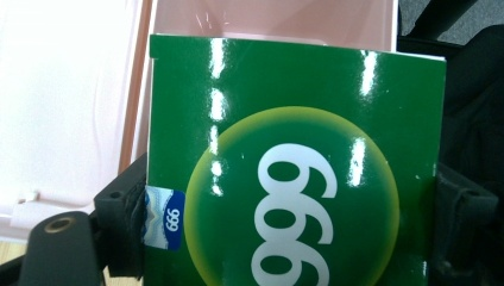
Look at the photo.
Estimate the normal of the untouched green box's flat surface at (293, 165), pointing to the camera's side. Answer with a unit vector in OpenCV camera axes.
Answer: (-0.02, 0.05, -1.00)
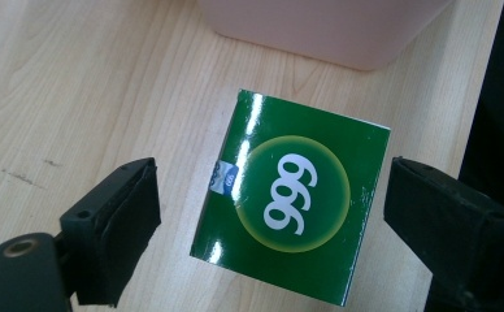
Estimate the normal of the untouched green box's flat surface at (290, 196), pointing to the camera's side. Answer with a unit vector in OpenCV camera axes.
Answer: (-0.05, -0.11, -0.99)
